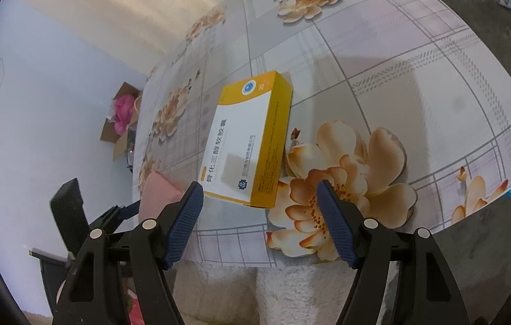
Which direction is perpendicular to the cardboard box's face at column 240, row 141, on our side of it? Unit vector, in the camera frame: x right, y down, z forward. x=-0.61, y=-0.26, z=-0.75
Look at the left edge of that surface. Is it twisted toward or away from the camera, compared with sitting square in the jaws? Away
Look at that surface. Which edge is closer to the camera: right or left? Right
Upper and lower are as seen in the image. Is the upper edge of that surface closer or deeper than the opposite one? Deeper
